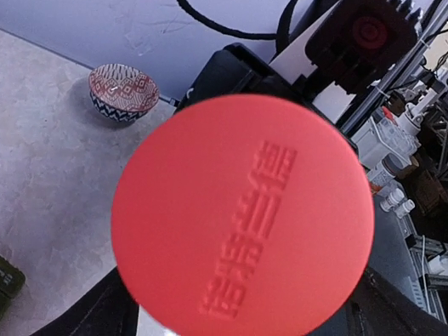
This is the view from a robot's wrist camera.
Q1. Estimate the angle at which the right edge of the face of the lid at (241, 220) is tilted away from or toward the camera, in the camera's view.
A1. Toward by 1°

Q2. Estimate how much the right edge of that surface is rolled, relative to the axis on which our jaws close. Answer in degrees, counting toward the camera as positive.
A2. 1

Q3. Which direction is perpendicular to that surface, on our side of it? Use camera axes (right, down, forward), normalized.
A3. x=-0.06, y=-0.05, z=-1.00

